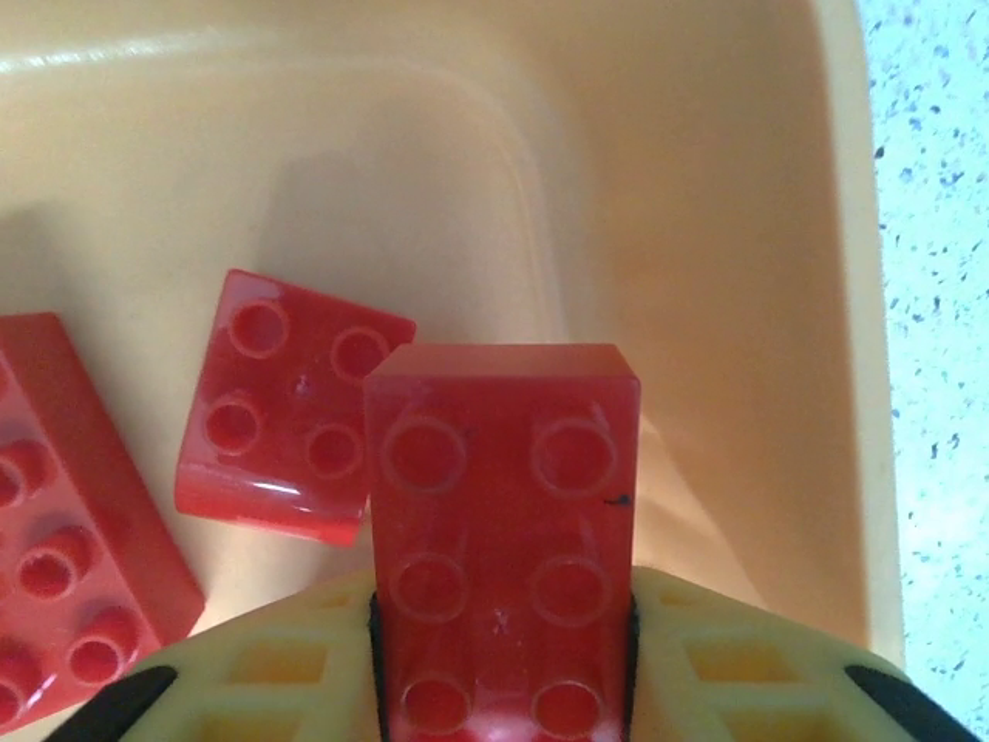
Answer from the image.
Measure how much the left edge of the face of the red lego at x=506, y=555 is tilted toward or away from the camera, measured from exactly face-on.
1° away.
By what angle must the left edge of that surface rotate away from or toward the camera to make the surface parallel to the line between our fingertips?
Turn it 2° toward the camera.
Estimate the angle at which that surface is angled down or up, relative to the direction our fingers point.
15° up.
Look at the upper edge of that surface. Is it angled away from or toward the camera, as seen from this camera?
Toward.
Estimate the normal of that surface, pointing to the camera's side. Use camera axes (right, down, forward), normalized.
x=-0.04, y=0.18, z=-0.98
